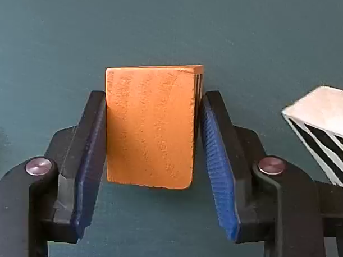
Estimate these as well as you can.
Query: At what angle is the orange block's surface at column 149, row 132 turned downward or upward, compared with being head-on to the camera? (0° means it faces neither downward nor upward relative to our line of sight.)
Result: Down by 19 degrees
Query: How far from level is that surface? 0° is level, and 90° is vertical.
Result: 44 degrees
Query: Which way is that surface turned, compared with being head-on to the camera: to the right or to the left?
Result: Left
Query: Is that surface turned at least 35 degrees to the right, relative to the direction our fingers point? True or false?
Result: False
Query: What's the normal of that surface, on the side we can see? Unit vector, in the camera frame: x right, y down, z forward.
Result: (-0.21, 0.30, -0.93)
